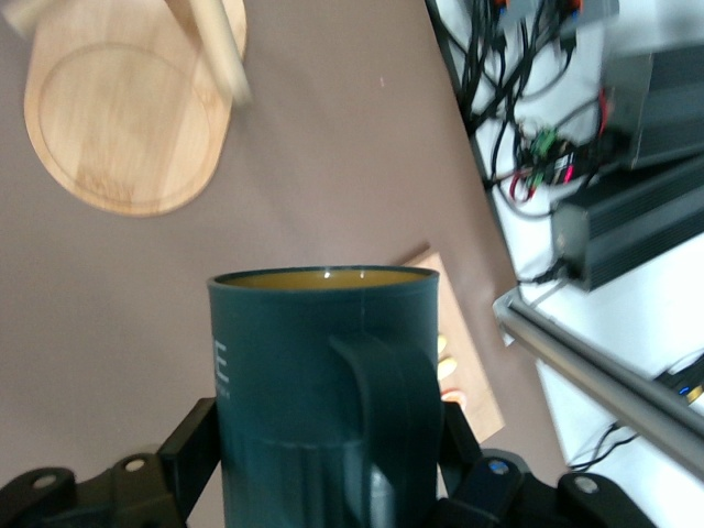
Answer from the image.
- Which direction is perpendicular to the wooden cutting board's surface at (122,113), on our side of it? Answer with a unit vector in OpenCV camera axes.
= x=0.33, y=0.35, z=-0.87
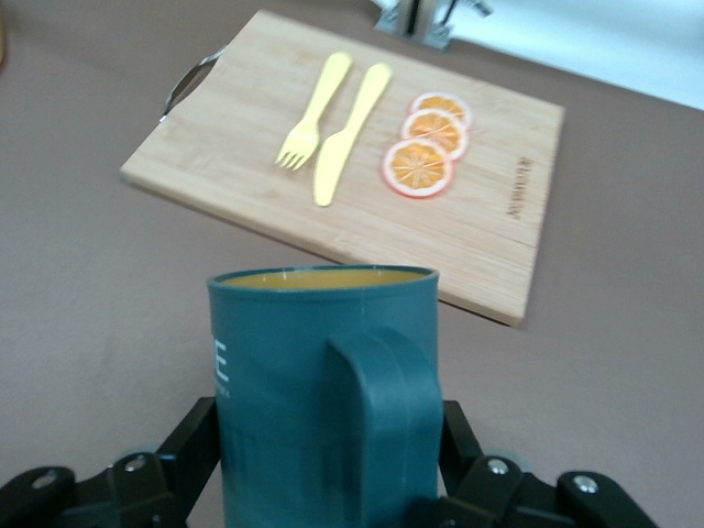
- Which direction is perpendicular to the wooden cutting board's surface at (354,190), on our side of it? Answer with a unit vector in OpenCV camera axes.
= x=0.07, y=-0.47, z=-0.88
